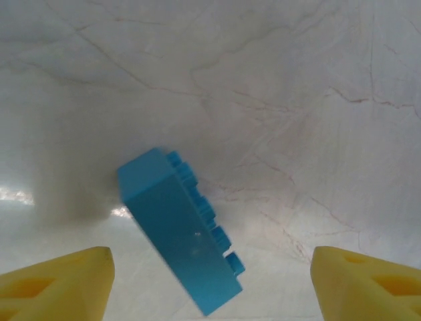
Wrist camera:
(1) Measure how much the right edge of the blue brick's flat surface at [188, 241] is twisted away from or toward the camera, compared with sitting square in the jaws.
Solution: away by 20 degrees
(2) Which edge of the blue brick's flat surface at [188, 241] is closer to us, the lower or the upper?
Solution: upper
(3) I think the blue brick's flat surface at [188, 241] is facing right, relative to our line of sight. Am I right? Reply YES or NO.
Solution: YES
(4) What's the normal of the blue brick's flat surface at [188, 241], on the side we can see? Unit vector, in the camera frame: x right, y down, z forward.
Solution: (0.35, 0.28, -0.89)
